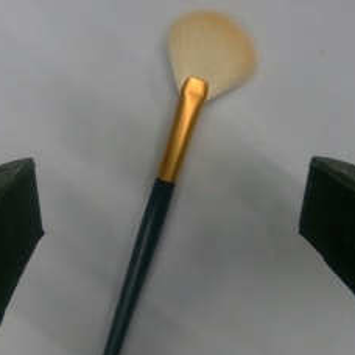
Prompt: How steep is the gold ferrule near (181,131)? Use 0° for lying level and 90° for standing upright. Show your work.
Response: Ends: upper (197,78); lower (166,181)
Axis, lower to upper (right, down, forward): x=0.29, y=-0.95, z=-0.13
Up: x=-0.02, y=0.15, z=-0.99
Result: 1 deg

